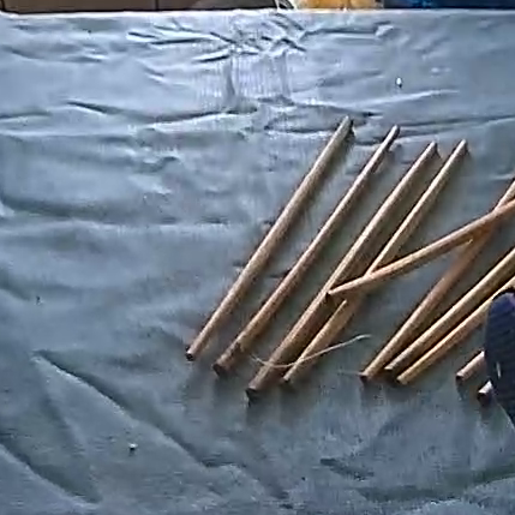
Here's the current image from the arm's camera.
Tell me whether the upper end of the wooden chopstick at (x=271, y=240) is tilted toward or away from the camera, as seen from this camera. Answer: Away
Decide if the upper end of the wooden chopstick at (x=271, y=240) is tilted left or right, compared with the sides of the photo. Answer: Right
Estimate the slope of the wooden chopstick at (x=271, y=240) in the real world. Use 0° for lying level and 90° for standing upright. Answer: 0 degrees
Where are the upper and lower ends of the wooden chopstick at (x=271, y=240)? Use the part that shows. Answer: (x=350, y=119) and (x=188, y=359)
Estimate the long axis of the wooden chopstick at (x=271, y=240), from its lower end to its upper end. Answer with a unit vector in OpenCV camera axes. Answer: x=0.40, y=-0.59, z=0.70
